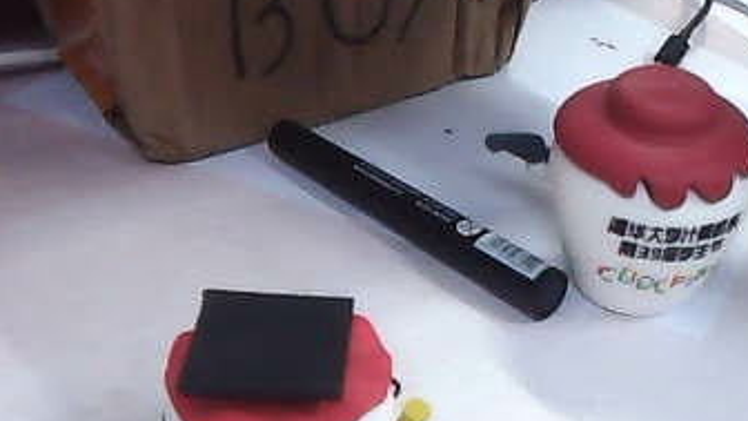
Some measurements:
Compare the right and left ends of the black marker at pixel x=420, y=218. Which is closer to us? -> the right end
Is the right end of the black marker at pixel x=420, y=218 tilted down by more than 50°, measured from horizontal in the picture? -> nope
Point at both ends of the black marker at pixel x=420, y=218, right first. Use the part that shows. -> x=561, y=301 and x=271, y=130
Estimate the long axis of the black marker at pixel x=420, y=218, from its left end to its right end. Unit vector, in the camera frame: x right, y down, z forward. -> (0.65, 0.39, -0.65)
